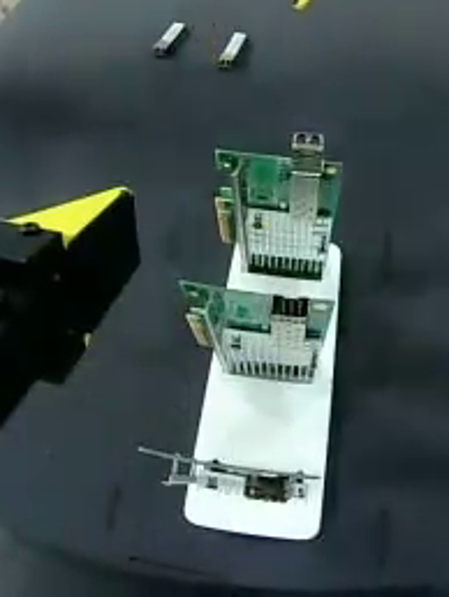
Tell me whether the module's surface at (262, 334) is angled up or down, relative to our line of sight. down
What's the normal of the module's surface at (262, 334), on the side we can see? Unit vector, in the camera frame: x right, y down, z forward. x=-0.16, y=0.90, z=-0.41
